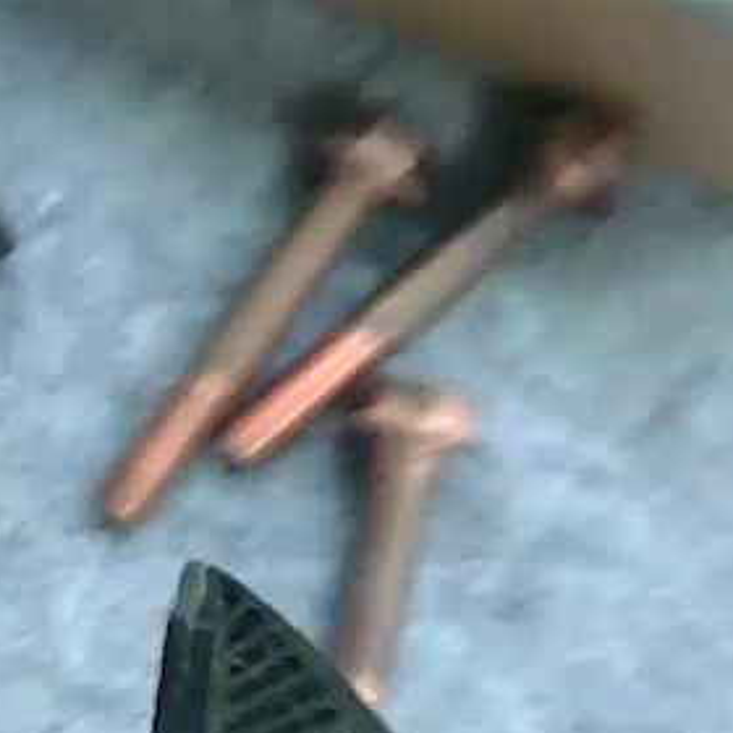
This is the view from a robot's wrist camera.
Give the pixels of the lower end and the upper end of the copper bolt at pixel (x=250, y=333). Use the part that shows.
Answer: (x=110, y=523) and (x=401, y=127)
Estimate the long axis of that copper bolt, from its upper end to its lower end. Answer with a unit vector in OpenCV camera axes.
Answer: [-0.57, 0.81, -0.09]
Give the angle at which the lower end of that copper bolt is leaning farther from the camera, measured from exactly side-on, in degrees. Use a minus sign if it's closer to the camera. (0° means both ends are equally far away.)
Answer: -4
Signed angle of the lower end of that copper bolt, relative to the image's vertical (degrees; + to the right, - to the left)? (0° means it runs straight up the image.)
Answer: -36
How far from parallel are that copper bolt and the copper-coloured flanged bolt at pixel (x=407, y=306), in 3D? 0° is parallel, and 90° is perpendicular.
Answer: 14 degrees
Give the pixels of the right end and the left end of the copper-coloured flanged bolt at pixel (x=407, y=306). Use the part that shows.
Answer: (x=613, y=137) and (x=225, y=456)
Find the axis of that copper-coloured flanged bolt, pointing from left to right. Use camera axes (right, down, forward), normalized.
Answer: [0.75, -0.65, 0.12]
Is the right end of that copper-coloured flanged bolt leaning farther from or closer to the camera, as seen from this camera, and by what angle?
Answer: 11 degrees farther from the camera
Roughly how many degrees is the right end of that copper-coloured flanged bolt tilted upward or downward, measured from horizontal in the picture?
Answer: 39 degrees upward
